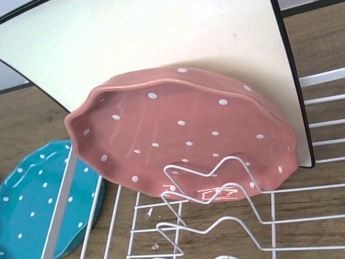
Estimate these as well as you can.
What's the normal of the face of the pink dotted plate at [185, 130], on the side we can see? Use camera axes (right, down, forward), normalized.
x=-0.15, y=0.80, z=-0.58
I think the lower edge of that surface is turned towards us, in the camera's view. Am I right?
No
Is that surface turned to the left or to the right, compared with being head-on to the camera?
Left
